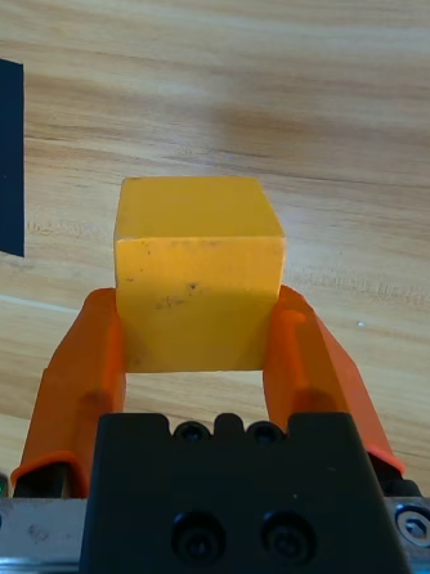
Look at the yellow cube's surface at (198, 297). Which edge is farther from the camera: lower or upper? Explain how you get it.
Normal (right, down, forward): [0.09, 0.53, -0.84]
Result: lower
